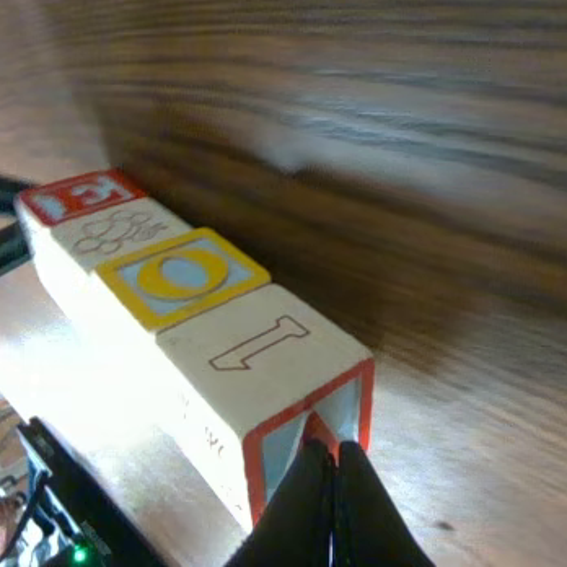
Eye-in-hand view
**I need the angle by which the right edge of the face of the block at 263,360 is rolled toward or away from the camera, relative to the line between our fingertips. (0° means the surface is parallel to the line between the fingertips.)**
away by 1 degree

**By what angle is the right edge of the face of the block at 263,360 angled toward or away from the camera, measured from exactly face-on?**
toward by 4 degrees

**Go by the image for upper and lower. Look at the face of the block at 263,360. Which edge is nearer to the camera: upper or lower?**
lower

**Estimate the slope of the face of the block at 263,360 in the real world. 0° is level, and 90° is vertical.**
89 degrees

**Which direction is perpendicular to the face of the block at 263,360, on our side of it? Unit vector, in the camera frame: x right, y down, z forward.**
x=-0.03, y=-0.81, z=-0.59

